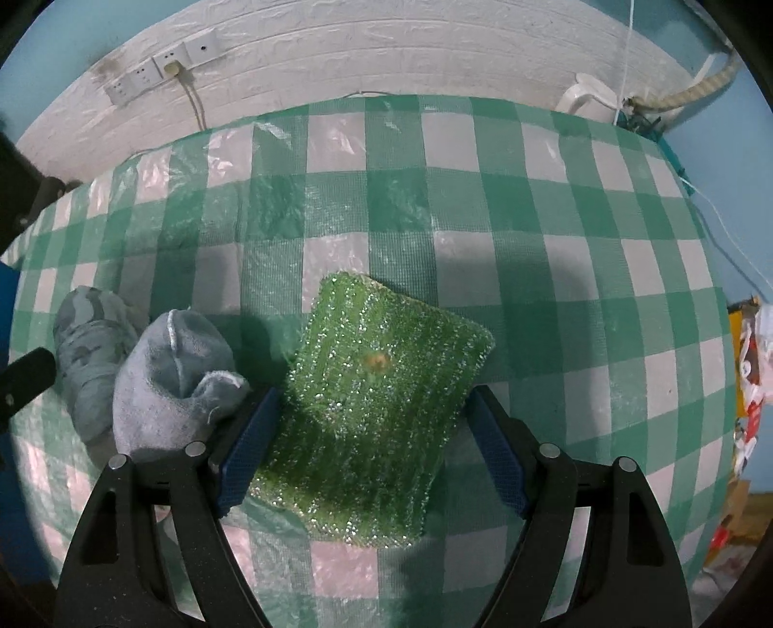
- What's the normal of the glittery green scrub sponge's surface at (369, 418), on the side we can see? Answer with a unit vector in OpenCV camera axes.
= x=0.04, y=-0.22, z=-0.98
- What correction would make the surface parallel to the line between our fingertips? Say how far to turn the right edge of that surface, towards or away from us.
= 0°
